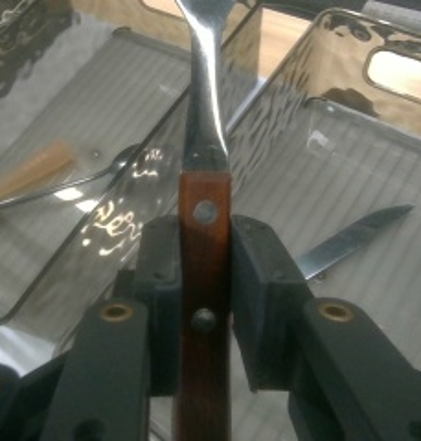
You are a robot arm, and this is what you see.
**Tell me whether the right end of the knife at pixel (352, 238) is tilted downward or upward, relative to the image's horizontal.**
Upward

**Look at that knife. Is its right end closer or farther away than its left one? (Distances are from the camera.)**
Farther away

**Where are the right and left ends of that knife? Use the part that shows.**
(409, 202) and (300, 271)

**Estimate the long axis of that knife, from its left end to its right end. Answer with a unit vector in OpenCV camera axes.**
[0.84, -0.50, 0.19]

